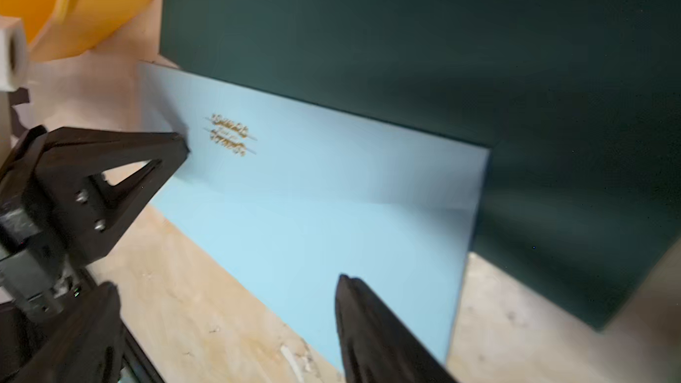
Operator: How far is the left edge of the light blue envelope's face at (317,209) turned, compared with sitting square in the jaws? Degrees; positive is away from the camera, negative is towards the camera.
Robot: 49
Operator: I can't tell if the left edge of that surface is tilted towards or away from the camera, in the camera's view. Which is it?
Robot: away
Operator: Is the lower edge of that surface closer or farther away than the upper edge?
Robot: farther away
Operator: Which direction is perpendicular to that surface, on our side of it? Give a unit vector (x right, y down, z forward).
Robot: [-0.53, 0.31, -0.79]
